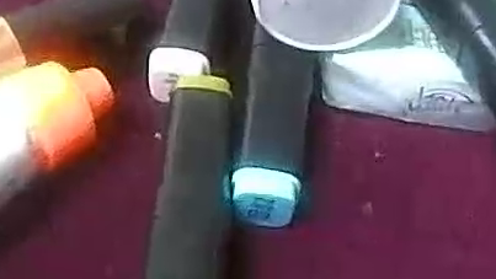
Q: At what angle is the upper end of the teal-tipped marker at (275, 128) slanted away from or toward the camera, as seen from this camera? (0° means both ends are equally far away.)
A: away from the camera by 36 deg
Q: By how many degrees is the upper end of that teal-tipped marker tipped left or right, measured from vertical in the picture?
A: right by 6 deg
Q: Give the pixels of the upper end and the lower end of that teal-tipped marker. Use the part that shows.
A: (286, 27) and (263, 229)
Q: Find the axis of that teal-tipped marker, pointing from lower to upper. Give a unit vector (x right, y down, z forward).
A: [0.11, -0.82, 0.56]
